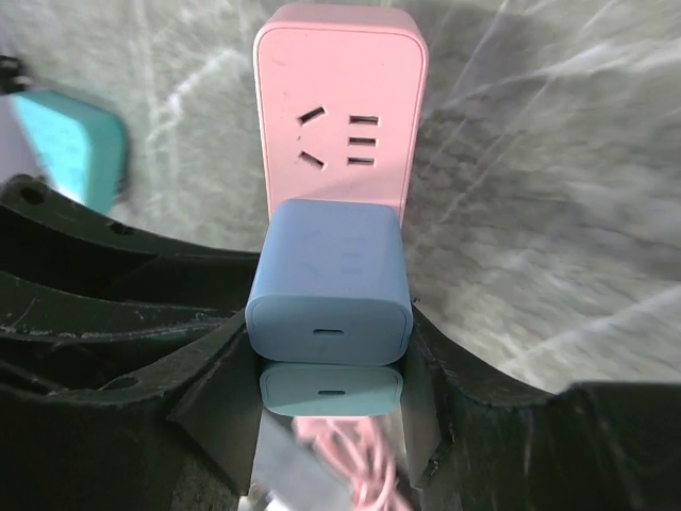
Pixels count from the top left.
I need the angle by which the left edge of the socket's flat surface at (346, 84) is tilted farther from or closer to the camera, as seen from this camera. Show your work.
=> Normal (right, down, forward): x=-0.04, y=0.68, z=-0.73
Result: farther by 2°
